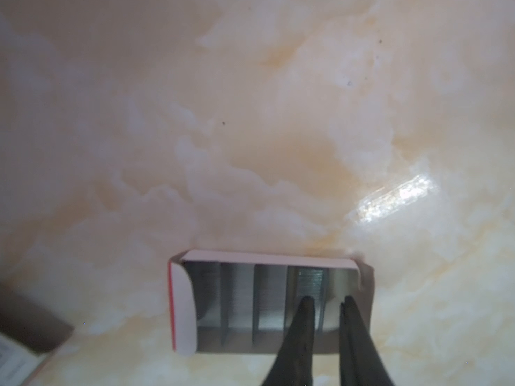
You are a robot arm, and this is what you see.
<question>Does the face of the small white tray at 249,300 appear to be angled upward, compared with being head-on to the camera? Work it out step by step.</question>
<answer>Normal (right, down, forward): (-0.07, 0.31, -0.95)
Result: no</answer>
